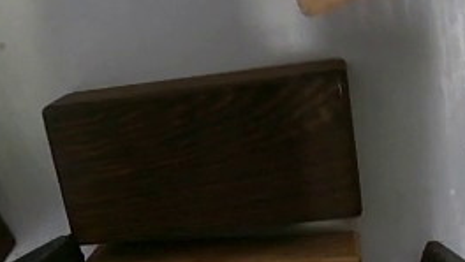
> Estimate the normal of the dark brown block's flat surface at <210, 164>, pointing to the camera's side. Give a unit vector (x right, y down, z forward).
[-0.14, 0.23, -0.96]
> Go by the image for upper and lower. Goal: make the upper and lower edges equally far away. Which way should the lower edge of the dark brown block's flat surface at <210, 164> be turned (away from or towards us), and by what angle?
Turn it towards us by 16 deg.
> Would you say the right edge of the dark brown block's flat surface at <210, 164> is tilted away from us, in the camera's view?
Nope.
